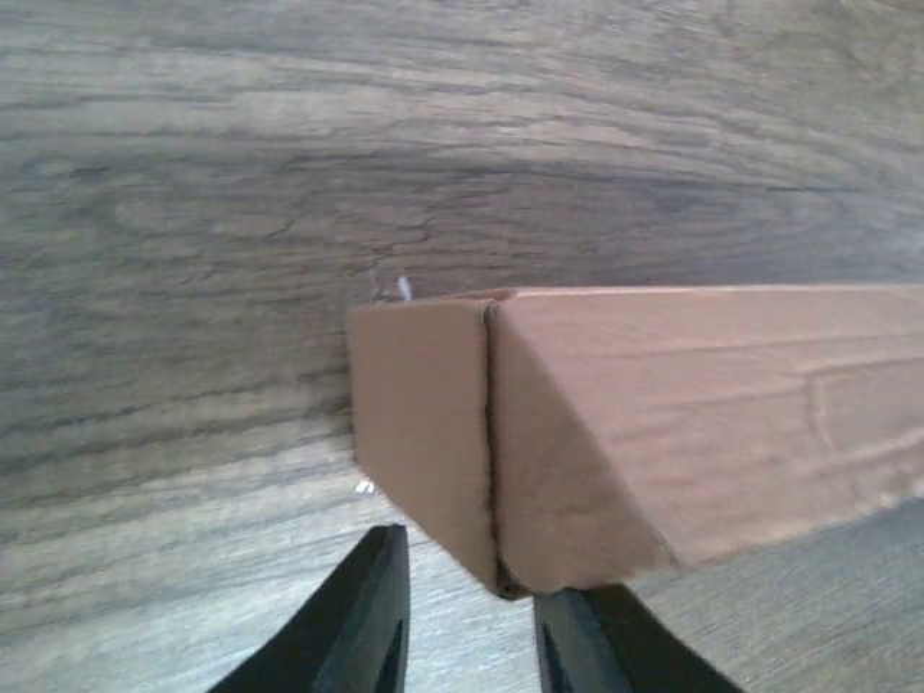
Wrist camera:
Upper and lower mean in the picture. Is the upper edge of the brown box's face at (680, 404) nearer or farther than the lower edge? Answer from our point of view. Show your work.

Normal (right, down, forward): x=0.35, y=-0.64, z=-0.69
Result: Farther

